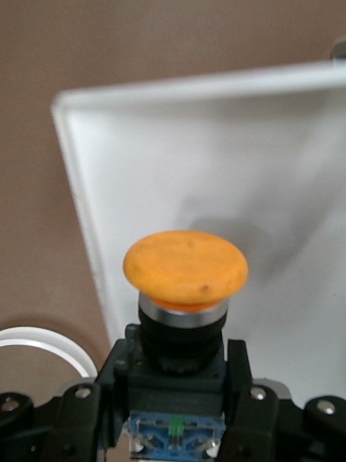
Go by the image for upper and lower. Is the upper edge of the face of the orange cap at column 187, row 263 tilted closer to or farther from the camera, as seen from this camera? farther from the camera
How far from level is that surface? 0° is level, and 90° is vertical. 82°
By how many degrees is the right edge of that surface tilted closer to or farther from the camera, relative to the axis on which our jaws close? farther from the camera by 7°
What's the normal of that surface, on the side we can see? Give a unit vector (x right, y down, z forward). (0.06, -0.85, -0.53)
